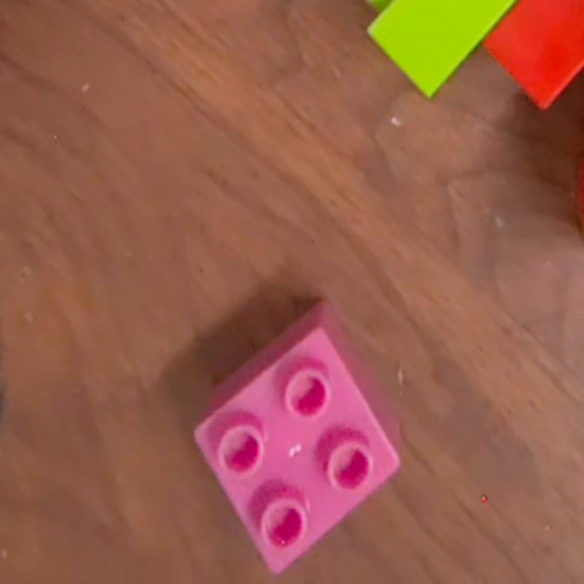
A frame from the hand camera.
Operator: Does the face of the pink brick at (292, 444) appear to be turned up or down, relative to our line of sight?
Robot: Down.
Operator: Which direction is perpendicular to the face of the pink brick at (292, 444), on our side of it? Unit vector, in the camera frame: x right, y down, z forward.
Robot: [-0.06, 0.26, -0.96]
